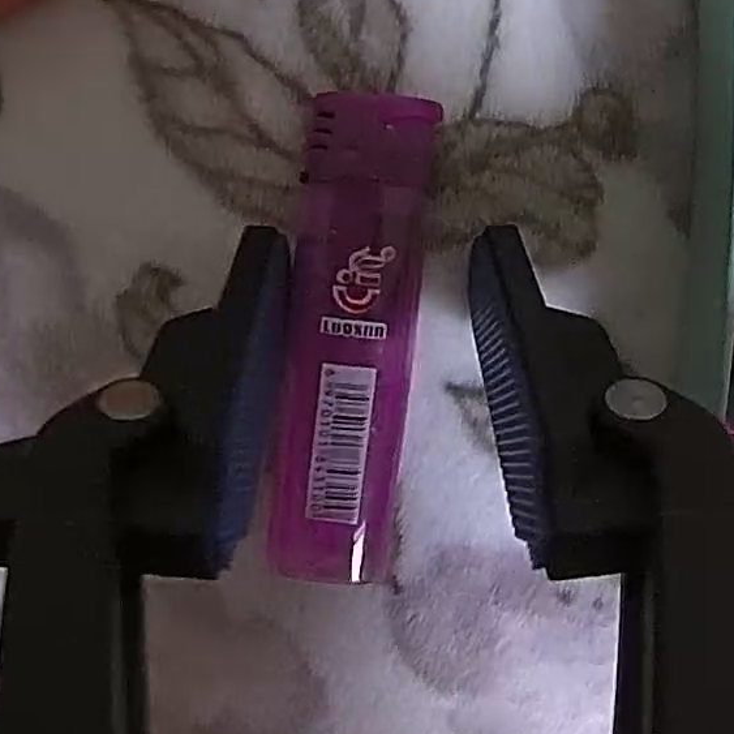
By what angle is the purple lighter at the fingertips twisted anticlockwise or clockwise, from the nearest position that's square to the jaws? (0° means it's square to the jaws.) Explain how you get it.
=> Ends: upper (376, 93); lower (320, 581)
Axis, lower to upper (right, down, forward): [0.11, -0.97, -0.21]
Fingers: [0.01, -0.62, 0.79]
Result: Clockwise by 7°
